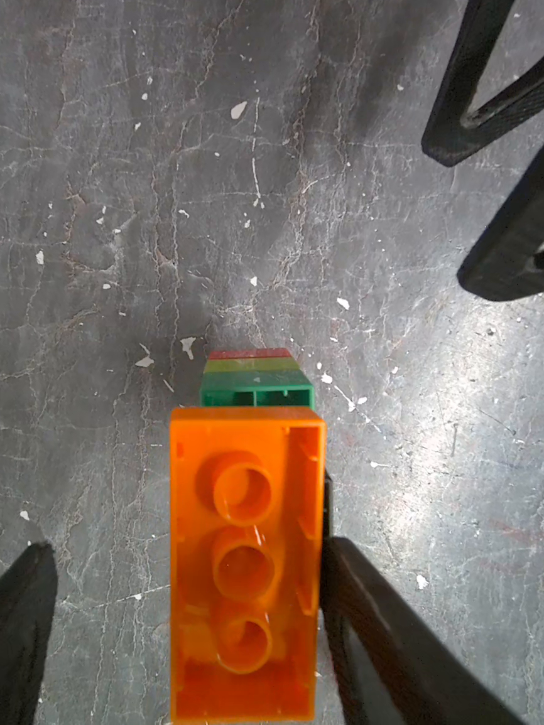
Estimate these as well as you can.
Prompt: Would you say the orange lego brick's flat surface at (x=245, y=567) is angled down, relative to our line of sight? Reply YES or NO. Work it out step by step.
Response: Normal (right, down, forward): (0.17, 0.18, -0.97)
Result: YES

